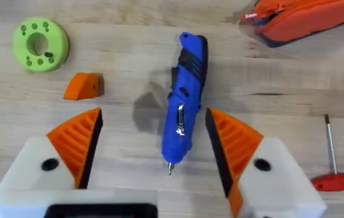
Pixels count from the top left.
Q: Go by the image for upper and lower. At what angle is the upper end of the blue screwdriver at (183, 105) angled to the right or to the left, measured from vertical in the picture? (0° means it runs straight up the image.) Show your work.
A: Ends: upper (197, 34); lower (169, 174)
Result: 11 deg to the right.
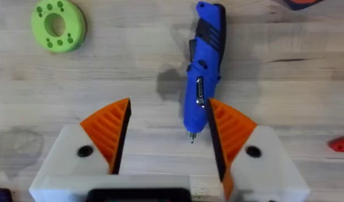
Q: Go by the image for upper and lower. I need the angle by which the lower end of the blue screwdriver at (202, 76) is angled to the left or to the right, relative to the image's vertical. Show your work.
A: Ends: lower (189, 142); upper (217, 3)
Result: 11 deg to the left.
